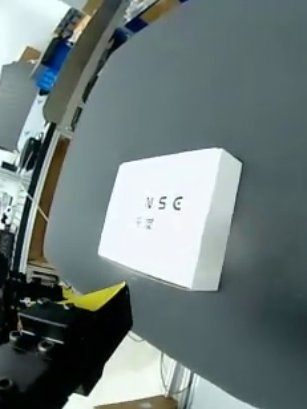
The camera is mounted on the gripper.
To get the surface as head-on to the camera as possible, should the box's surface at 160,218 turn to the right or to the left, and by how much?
turn it right by 51°
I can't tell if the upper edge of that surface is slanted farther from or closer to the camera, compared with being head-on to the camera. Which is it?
farther
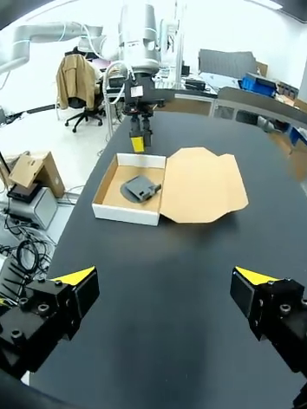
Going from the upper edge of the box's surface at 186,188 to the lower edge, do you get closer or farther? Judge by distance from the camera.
closer
